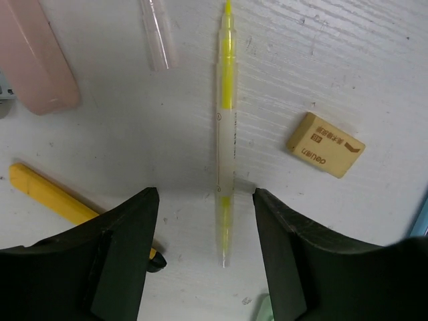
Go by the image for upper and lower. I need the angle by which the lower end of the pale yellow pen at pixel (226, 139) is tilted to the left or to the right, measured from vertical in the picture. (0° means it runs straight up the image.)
Left by 1°

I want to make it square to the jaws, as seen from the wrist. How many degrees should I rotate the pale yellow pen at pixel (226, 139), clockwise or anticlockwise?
Turn it anticlockwise by 1°

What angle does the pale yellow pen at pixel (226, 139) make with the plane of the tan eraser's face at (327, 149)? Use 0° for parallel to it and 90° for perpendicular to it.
1°

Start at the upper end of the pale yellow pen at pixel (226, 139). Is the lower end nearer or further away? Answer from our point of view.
Further away

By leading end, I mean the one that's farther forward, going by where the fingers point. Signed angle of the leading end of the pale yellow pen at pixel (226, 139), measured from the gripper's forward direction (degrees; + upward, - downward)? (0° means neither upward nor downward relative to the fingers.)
63

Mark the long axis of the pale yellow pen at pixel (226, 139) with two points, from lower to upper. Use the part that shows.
(223, 266) and (229, 0)

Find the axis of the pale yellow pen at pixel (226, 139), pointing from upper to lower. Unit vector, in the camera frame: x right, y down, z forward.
[0.00, 0.92, 0.40]

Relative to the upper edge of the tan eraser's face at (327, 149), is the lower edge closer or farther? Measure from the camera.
Farther

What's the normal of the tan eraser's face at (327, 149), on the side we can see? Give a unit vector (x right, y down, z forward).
[0.00, 0.38, -0.92]

